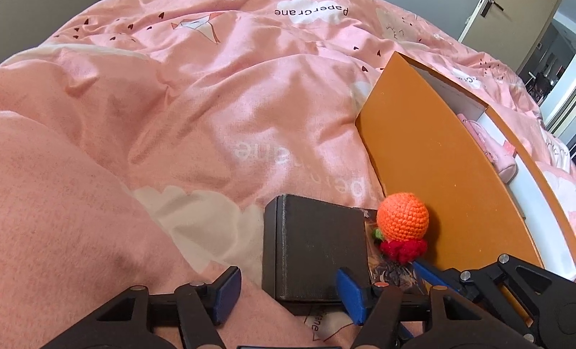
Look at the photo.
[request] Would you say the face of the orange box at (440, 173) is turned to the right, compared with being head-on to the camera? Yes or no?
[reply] No
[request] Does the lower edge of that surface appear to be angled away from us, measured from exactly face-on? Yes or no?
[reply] No
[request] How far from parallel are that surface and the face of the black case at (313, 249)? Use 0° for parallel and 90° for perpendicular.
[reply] 82°
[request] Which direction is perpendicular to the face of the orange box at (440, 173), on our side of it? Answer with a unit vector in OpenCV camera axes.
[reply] [-0.96, -0.10, -0.27]
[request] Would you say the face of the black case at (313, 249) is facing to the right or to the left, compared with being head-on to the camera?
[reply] Right
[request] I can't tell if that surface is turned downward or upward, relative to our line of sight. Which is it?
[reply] Up
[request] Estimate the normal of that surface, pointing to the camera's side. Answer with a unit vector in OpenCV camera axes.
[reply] [0.41, -0.48, -0.78]
